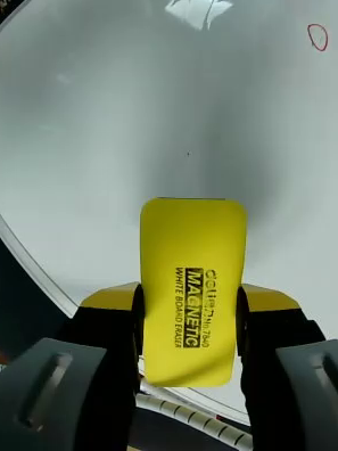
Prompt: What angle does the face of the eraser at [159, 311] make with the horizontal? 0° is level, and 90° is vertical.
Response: 4 degrees

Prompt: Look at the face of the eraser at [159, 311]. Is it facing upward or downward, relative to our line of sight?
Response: down

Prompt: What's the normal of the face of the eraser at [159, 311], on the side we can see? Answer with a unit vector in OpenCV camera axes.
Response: (-0.03, 0.10, -0.99)

